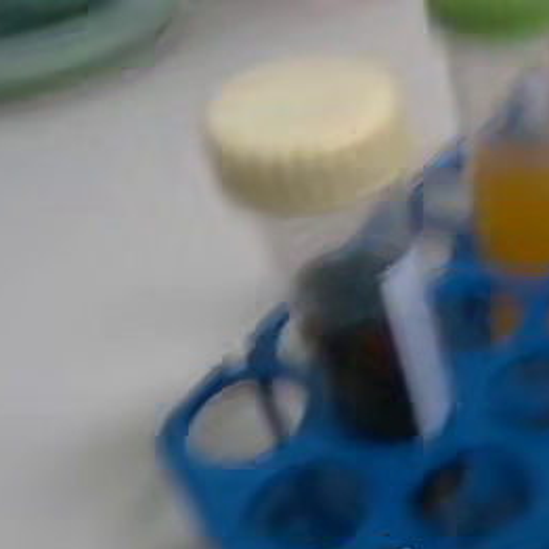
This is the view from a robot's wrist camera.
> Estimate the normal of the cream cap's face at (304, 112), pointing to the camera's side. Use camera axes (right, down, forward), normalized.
x=-0.24, y=-0.75, z=-0.62
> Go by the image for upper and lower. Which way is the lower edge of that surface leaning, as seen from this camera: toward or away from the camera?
toward the camera
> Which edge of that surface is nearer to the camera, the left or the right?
the right edge
